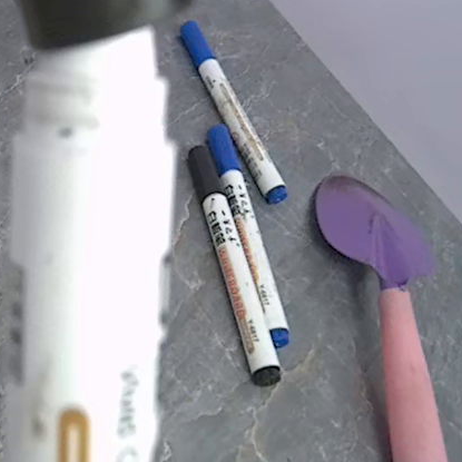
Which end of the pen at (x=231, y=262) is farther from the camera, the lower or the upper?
The upper end.

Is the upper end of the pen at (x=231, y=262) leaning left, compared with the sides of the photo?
Yep.

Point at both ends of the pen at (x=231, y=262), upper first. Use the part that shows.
(x=196, y=145) and (x=269, y=385)

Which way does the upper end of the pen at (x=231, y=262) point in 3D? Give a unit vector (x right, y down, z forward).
(-0.26, -0.82, 0.50)

